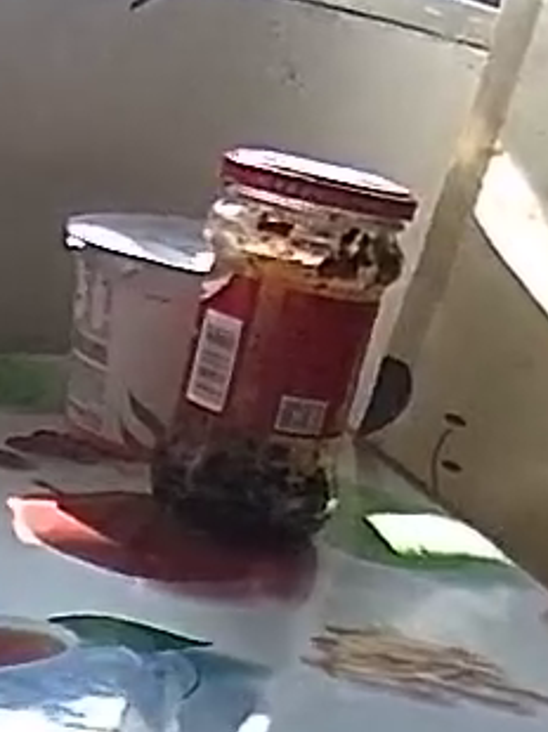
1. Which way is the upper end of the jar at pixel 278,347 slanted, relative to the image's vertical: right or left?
right
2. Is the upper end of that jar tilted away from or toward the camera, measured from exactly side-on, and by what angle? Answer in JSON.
{"direction": "toward", "degrees": 13}
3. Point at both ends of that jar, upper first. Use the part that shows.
319,161 and 237,536
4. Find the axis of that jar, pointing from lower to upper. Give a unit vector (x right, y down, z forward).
x=0.20, y=-0.95, z=-0.23
